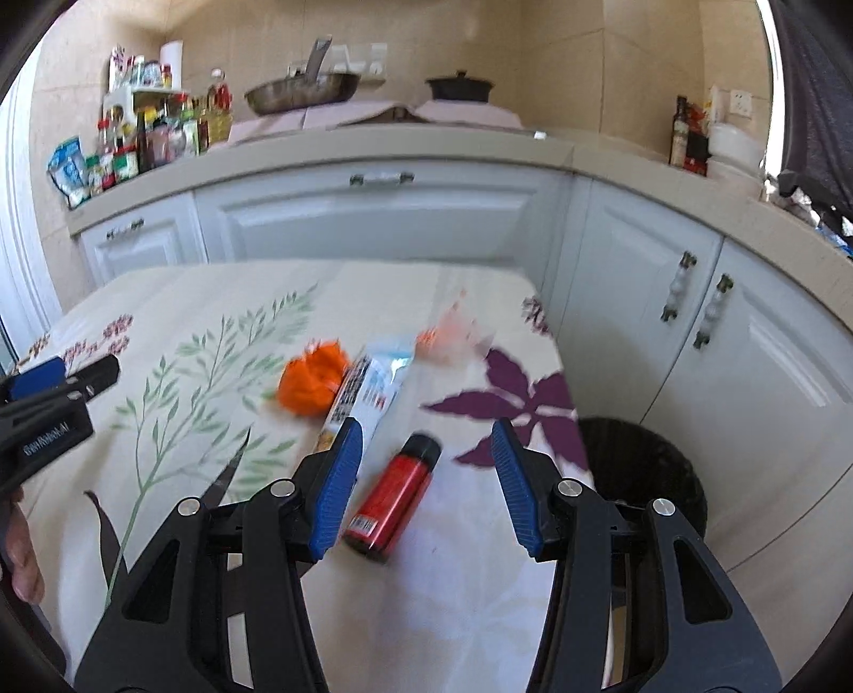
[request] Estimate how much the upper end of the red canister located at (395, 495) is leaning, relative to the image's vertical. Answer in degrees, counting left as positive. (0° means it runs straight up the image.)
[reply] -30
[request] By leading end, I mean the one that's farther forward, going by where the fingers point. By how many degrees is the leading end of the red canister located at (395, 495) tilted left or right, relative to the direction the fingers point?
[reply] Right by 24 degrees.
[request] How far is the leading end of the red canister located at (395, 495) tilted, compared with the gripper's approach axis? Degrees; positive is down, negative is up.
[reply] -20
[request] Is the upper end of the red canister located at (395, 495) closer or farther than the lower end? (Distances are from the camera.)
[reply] Farther.
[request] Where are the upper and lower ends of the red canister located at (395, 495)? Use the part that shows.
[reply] (429, 435) and (361, 554)
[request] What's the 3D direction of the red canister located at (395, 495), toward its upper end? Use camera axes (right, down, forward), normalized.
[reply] [0.39, -0.53, 0.75]
